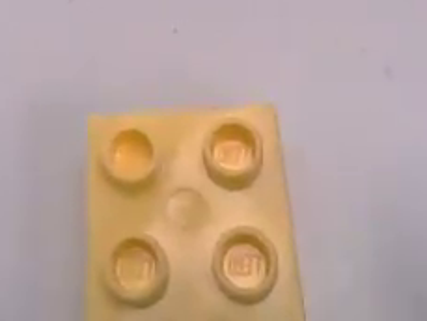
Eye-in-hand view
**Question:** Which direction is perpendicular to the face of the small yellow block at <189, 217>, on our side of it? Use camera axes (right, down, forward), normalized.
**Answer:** x=0.00, y=-0.27, z=-0.96

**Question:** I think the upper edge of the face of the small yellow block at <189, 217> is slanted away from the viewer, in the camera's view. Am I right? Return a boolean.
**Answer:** true

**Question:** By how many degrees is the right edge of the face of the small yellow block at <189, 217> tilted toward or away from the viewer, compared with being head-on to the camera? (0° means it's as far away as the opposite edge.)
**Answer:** 2° toward the viewer

